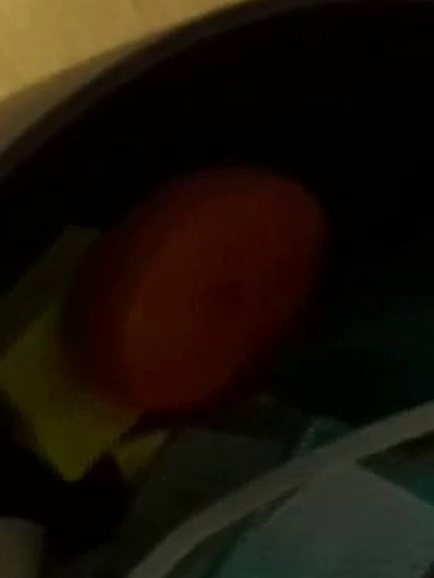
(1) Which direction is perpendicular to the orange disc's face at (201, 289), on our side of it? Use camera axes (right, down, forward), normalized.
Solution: (0.58, 0.39, -0.72)
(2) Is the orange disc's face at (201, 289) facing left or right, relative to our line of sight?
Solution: right
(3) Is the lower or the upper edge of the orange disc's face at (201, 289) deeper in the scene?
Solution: lower
